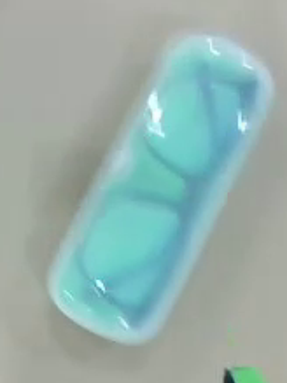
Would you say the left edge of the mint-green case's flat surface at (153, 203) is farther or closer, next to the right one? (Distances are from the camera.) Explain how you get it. Normal (right, down, forward): [0.17, -0.05, -0.98]
Result: Closer
